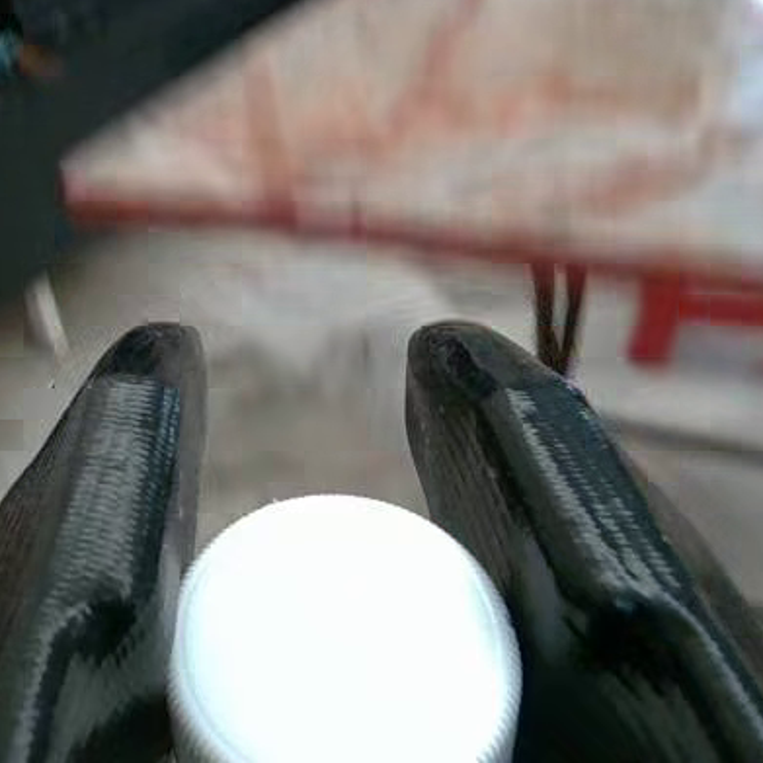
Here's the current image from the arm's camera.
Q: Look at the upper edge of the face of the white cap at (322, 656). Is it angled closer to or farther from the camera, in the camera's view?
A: farther
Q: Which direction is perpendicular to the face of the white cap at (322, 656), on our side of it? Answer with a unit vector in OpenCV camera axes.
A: [0.04, -0.57, -0.82]
